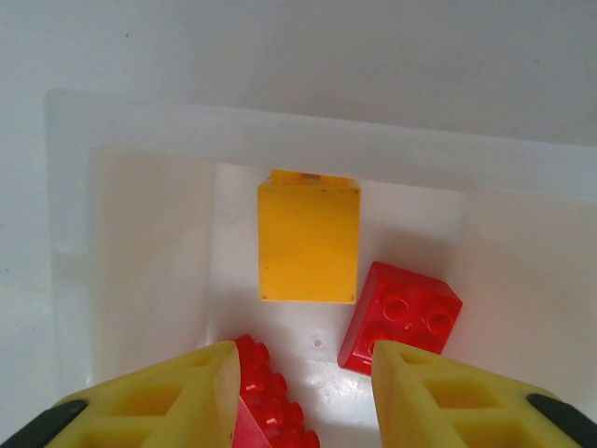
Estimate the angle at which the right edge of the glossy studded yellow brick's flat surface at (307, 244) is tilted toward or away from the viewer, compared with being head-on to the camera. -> 2° toward the viewer
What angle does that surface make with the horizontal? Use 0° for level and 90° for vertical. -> 2°
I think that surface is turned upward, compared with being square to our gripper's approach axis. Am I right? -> Yes
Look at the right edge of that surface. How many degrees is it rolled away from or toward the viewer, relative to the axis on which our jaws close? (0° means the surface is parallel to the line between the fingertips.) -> 2° toward the viewer
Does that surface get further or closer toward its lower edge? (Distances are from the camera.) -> Further
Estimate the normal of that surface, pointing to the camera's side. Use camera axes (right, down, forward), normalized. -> x=-0.05, y=0.25, z=-0.97
